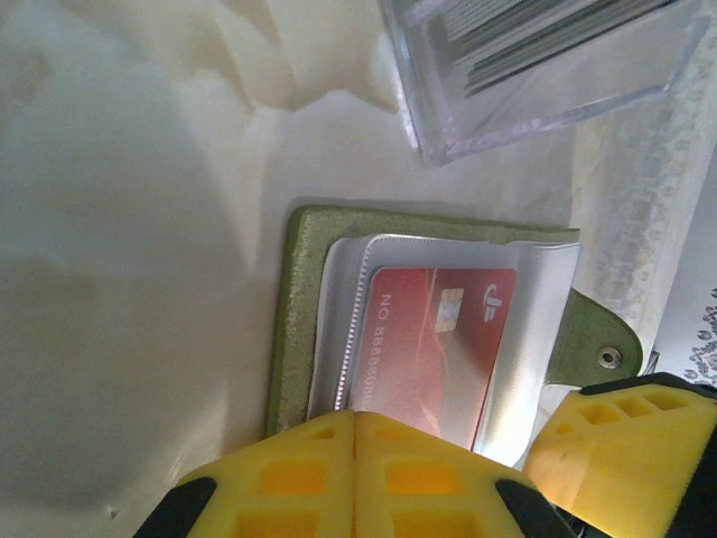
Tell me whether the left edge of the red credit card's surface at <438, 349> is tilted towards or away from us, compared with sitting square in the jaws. towards
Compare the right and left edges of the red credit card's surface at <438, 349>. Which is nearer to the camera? left
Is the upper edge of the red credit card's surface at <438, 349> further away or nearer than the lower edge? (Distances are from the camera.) nearer
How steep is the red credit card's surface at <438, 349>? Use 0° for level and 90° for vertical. 6°
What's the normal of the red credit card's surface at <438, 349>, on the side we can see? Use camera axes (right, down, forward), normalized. [0.66, 0.23, -0.72]
